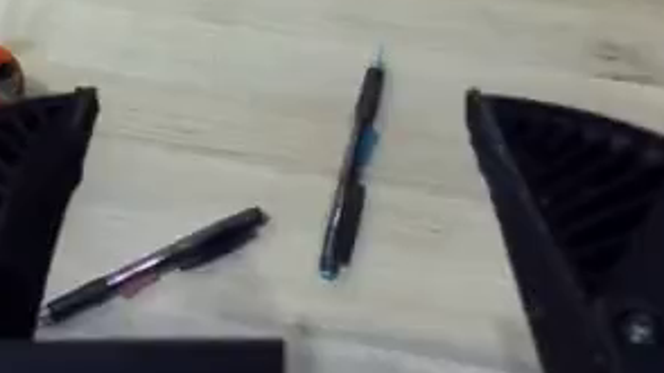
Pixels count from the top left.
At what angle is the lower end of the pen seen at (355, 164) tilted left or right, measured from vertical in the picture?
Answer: left by 12°
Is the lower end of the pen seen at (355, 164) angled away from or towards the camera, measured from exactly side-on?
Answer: towards the camera
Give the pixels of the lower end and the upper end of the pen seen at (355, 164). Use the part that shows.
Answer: (330, 280) and (378, 52)
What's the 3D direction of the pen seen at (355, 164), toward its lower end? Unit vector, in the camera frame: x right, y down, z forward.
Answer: [-0.21, 0.93, -0.31]
